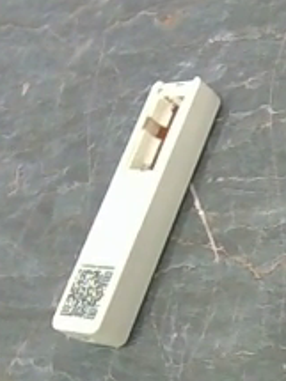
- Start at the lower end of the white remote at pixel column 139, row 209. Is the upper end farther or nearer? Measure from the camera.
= farther
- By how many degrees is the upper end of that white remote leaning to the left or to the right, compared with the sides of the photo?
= right by 22°
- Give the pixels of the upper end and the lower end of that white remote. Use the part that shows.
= column 194, row 76 and column 84, row 341
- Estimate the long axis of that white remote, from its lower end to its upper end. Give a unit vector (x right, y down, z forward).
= [0.36, -0.85, 0.38]
